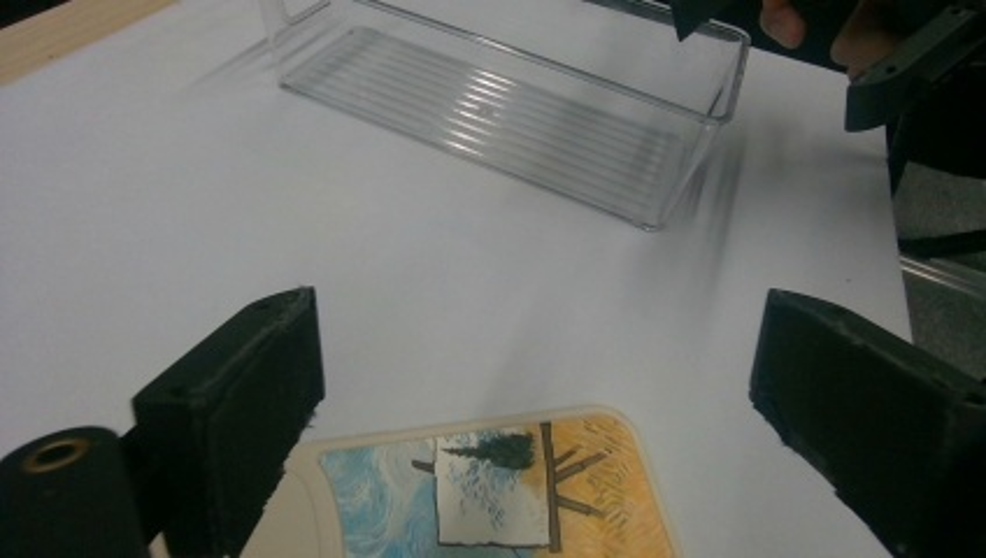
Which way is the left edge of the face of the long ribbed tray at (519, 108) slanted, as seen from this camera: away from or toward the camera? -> Toward
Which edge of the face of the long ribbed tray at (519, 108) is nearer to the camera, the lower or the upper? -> Lower
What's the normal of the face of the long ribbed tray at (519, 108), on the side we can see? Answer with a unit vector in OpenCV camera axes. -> [0.11, -0.59, -0.80]
